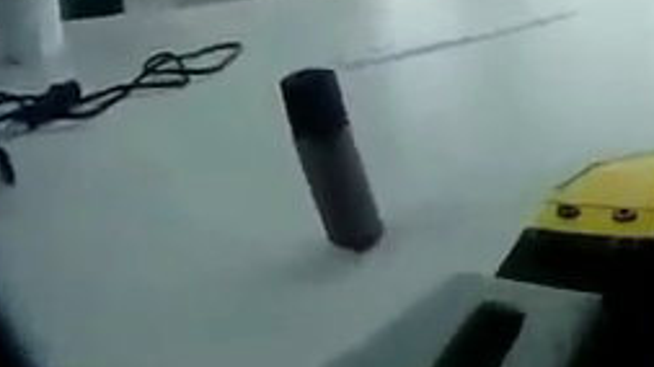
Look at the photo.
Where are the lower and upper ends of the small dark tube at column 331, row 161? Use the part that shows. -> column 362, row 250 and column 308, row 69
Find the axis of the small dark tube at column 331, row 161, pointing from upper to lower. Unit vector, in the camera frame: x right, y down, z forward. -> [0.23, 0.85, 0.48]
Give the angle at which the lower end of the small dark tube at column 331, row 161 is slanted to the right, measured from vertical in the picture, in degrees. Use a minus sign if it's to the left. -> 16
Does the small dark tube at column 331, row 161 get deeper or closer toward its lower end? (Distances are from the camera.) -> deeper
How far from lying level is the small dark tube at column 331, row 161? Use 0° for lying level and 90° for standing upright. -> 86°
